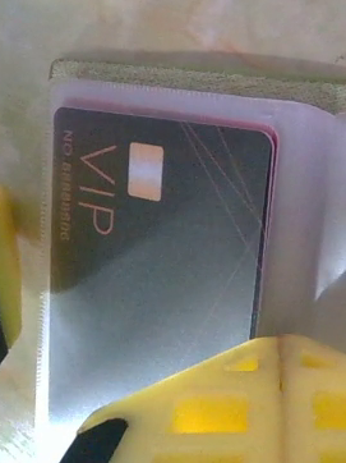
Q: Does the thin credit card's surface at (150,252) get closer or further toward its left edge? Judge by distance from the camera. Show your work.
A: Normal (right, down, forward): (-0.58, 0.22, -0.78)
Result: Further
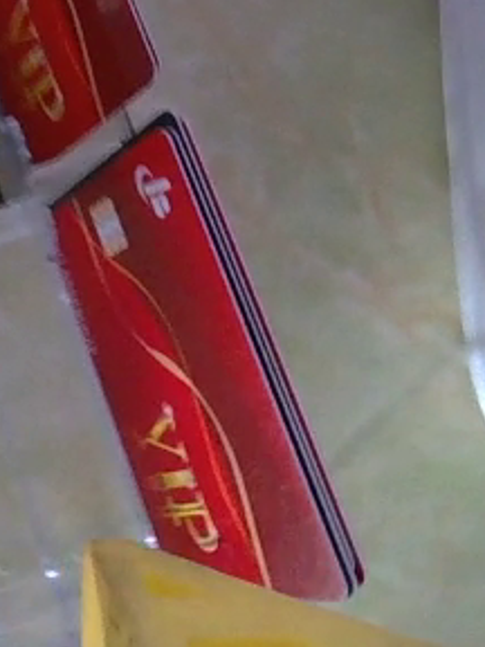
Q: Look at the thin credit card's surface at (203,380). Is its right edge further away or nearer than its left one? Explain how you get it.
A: Normal (right, down, forward): (-0.68, 0.23, -0.69)
Result: Nearer
